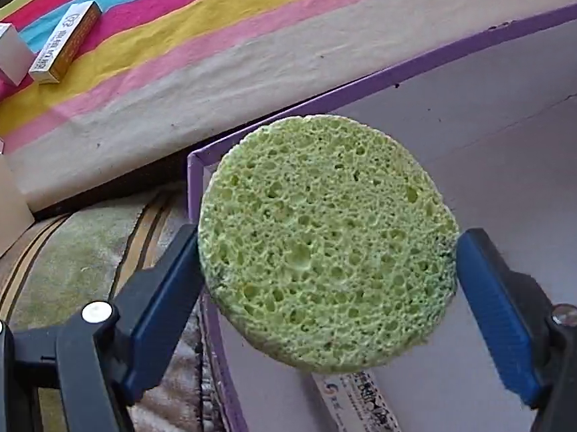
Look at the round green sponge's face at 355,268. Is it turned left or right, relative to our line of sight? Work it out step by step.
Normal (right, down, forward): (0.12, -0.29, -0.95)
Result: Right
